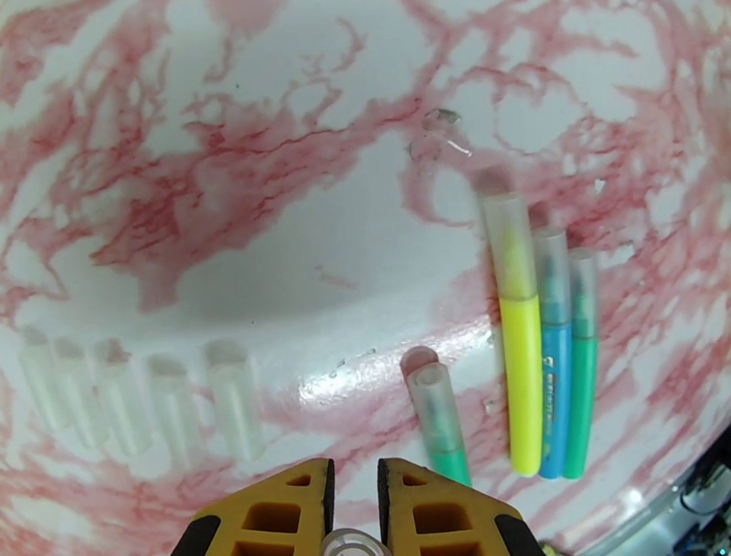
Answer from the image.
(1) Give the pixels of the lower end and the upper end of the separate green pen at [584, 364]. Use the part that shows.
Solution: [573, 478] and [580, 248]
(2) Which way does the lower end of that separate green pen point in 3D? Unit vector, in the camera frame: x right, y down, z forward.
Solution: x=0.25, y=0.93, z=0.28
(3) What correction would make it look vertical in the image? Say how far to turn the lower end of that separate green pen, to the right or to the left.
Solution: turn it 2° right
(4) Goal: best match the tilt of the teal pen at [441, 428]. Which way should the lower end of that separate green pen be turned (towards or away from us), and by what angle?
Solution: 0°
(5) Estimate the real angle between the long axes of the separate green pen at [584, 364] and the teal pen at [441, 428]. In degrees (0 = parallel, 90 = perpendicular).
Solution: 3°
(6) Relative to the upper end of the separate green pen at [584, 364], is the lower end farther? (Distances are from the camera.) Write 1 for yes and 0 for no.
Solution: 1
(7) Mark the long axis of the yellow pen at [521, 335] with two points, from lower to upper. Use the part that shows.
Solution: [525, 475] and [501, 193]
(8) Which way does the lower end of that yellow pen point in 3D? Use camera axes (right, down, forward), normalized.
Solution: x=0.26, y=0.92, z=0.29
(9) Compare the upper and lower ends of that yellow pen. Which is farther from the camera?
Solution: lower
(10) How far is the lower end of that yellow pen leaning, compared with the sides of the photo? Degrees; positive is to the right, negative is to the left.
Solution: 5
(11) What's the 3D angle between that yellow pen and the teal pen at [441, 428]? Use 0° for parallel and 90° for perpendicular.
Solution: 4°
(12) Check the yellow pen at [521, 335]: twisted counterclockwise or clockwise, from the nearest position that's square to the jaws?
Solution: CCW
